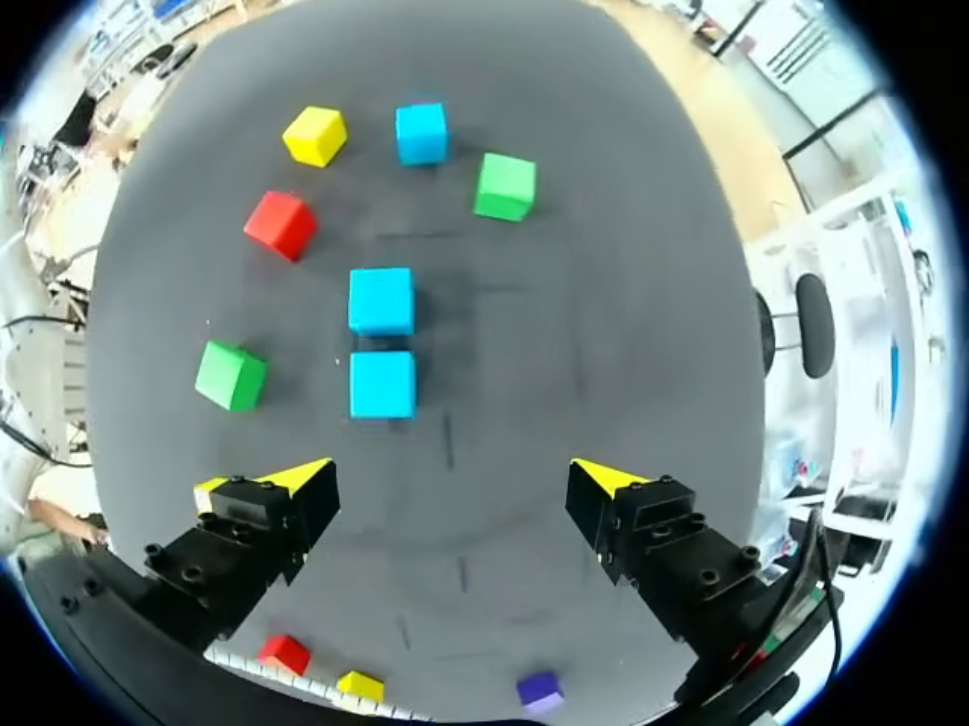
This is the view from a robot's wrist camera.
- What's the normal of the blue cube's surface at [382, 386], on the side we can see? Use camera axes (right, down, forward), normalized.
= [0.15, -0.05, -0.99]
